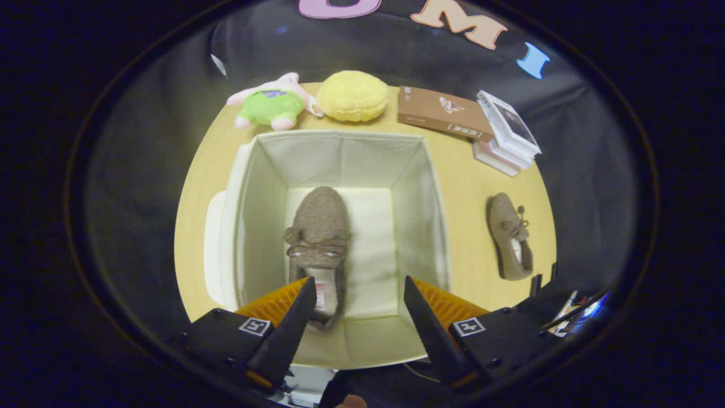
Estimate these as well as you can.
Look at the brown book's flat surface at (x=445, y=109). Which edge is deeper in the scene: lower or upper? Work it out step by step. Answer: Normal (right, down, forward): x=-0.04, y=-0.34, z=-0.94
Result: The upper edge
